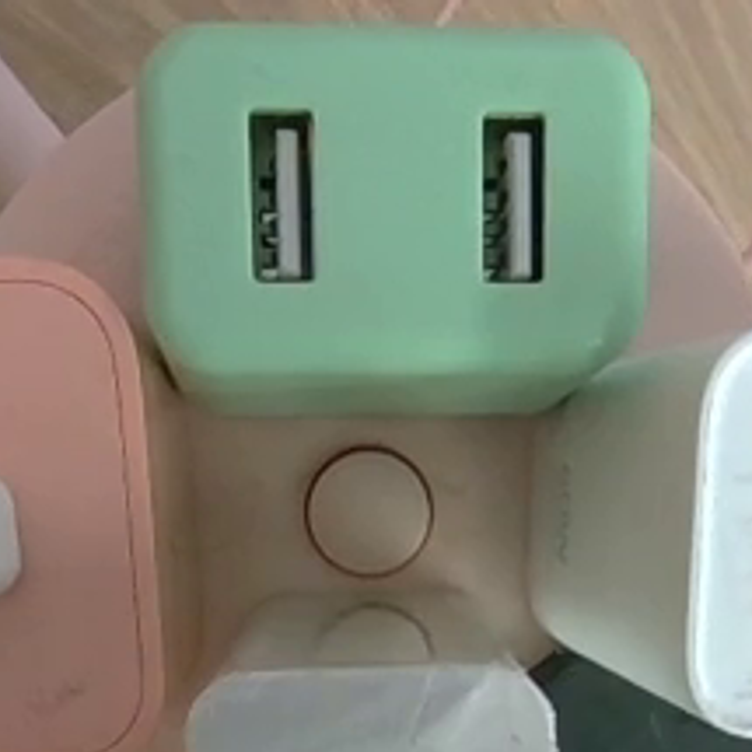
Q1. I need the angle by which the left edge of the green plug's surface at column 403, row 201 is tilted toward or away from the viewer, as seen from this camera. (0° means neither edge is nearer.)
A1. 5° toward.

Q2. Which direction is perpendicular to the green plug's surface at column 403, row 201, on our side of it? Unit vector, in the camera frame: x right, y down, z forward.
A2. (0.07, -0.01, -1.00)

